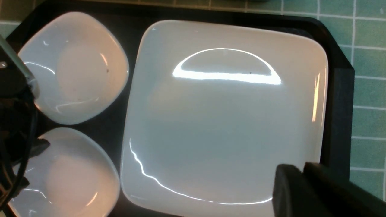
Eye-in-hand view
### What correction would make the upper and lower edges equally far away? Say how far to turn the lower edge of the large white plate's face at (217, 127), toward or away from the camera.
0°

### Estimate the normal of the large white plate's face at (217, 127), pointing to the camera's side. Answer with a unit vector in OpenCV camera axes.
(-0.03, -0.07, -1.00)

